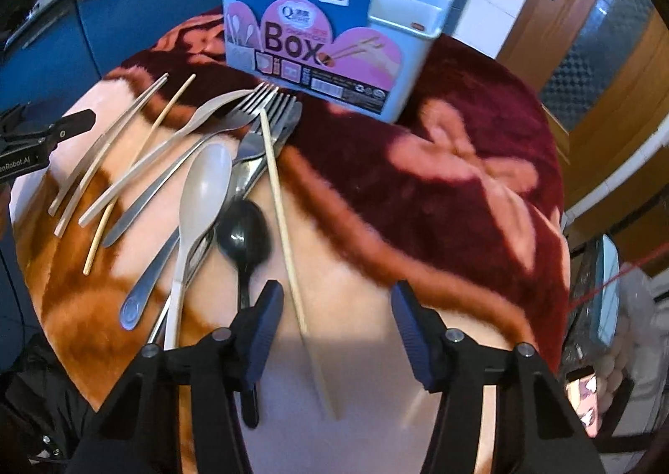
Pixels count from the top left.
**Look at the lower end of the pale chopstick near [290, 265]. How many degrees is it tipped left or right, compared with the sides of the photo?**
12° right

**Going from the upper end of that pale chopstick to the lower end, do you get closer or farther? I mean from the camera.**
closer

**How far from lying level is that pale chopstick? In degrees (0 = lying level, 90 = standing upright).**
4°

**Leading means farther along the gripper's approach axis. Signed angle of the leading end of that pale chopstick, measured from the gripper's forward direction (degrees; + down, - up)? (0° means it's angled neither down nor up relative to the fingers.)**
-55

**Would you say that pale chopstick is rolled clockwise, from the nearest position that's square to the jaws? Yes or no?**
no

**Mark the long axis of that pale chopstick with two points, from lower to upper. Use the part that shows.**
[331, 420] and [263, 107]

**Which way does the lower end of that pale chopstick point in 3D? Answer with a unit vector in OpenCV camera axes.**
(0.25, 0.93, -0.28)

